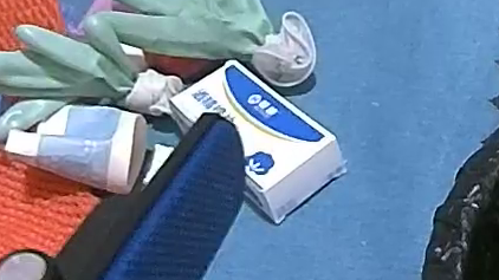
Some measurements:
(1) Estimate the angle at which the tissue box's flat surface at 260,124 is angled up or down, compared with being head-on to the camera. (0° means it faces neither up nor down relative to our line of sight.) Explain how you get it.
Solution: Normal (right, down, forward): [-0.23, -0.67, -0.71]
Result: Up by 44°.
